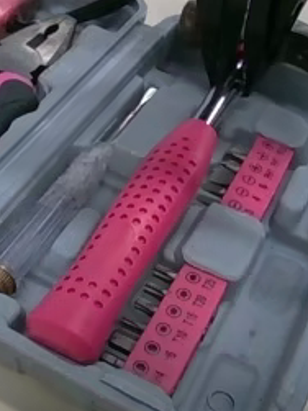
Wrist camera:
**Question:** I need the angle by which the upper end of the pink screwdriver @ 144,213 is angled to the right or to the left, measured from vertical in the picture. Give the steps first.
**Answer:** Ends: upper 239,69; lower 53,352
Result: 33° right

